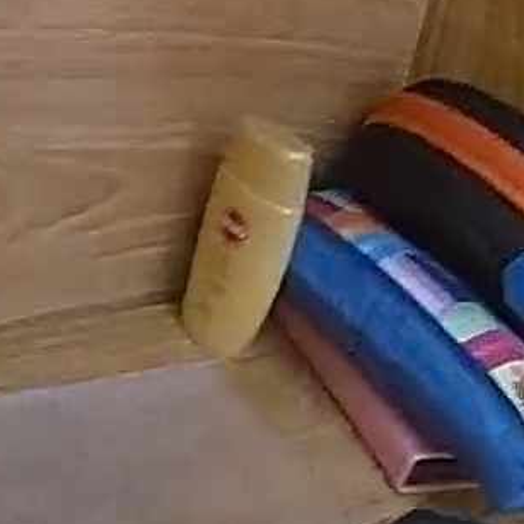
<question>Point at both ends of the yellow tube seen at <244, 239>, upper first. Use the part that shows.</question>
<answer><274, 122> and <209, 354></answer>
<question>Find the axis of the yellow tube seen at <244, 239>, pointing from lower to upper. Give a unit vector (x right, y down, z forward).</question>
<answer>[0.29, -0.87, -0.39]</answer>
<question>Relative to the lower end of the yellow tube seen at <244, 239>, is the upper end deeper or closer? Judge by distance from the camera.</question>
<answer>Closer</answer>
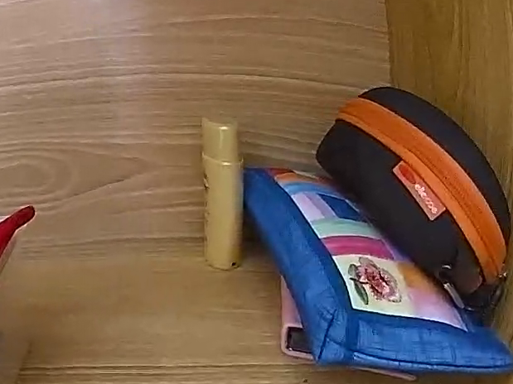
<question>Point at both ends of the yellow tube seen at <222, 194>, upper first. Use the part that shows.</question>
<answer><218, 119> and <223, 270></answer>
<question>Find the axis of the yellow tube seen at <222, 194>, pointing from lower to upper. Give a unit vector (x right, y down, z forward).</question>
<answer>[0.04, -0.95, -0.31]</answer>
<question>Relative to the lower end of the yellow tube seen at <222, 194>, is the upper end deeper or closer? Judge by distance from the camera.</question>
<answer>Closer</answer>
